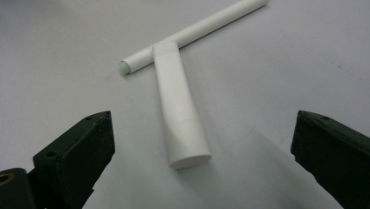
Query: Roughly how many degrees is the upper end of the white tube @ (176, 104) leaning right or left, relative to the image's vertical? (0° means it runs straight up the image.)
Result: left by 12 degrees
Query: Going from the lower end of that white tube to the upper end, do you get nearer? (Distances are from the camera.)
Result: no
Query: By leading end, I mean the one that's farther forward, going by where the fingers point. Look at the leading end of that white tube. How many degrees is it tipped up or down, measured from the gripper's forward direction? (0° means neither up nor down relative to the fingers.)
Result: up by 42 degrees
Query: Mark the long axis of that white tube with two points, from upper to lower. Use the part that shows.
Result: (163, 43) and (190, 166)
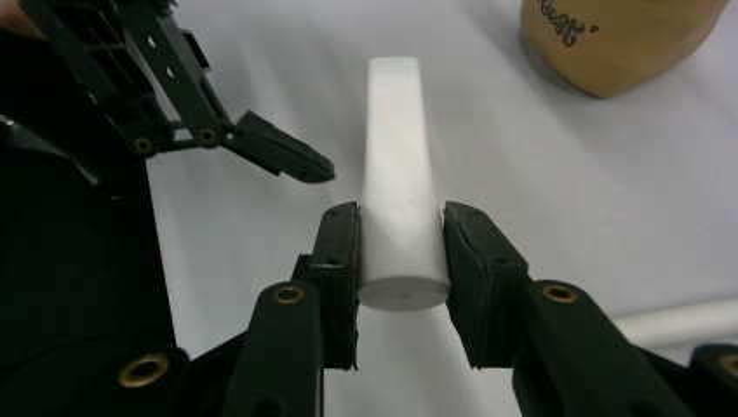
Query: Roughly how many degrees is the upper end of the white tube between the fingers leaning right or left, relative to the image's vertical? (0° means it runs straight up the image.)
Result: left by 3 degrees
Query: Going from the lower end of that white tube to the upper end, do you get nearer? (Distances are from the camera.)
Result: no
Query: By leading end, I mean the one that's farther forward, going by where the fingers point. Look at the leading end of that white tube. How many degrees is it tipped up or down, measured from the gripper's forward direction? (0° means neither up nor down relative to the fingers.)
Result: up by 40 degrees
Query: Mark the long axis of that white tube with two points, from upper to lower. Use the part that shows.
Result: (392, 56) and (405, 311)
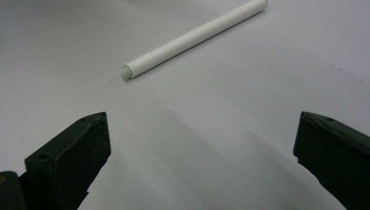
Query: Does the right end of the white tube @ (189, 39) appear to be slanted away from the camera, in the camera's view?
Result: yes
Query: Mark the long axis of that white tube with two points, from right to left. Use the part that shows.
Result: (267, 1) and (122, 74)
